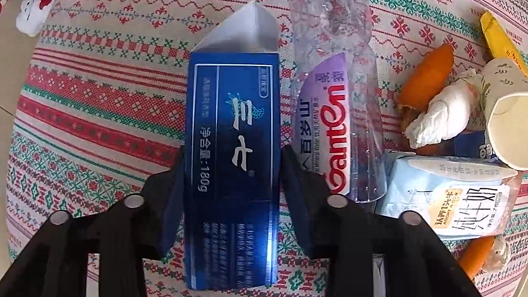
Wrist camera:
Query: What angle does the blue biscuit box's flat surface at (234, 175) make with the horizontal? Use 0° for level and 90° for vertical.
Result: 3 degrees
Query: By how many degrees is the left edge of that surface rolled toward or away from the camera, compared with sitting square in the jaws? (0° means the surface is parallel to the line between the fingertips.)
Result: 1 degree away from the camera
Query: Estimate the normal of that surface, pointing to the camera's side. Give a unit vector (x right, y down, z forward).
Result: (0.09, 0.00, -1.00)
